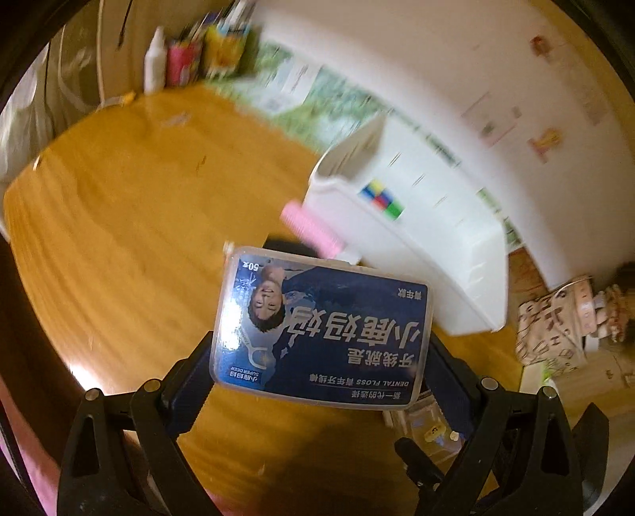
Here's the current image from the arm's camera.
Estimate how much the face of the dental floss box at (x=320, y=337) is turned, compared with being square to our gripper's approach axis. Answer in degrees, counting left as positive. -5
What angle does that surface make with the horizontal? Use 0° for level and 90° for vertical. 21°
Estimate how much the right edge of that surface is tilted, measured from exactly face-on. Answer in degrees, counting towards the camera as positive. -6
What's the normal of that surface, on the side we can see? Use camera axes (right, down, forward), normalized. x=0.09, y=-0.21, z=-0.97
